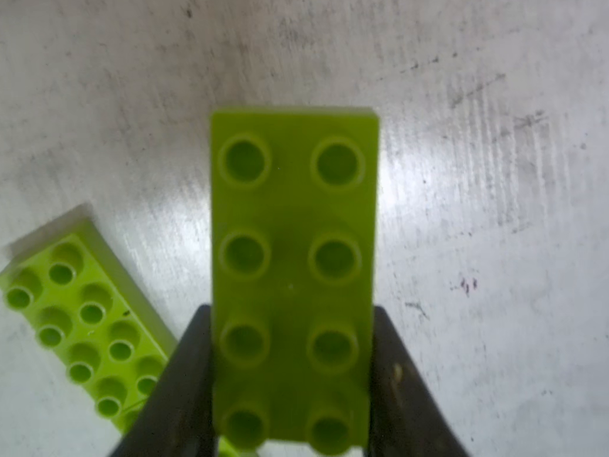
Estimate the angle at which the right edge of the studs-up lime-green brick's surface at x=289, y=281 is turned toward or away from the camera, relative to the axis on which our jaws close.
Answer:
1 degree toward the camera
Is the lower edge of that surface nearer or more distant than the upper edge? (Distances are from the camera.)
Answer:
more distant
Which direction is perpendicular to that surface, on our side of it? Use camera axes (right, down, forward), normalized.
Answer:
x=0.01, y=0.39, z=-0.92
